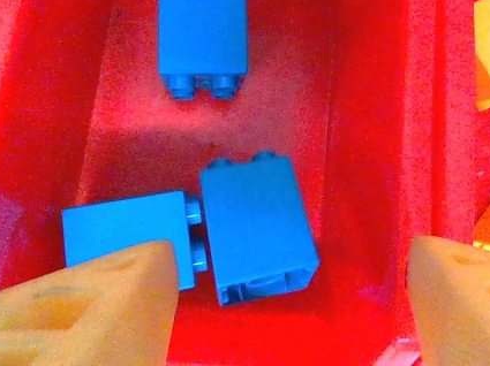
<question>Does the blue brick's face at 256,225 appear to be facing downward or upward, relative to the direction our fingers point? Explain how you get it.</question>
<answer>Normal (right, down, forward): [0.05, -0.08, -1.00]
Fingers: [0.07, -0.60, 0.80]
Result: Upward</answer>
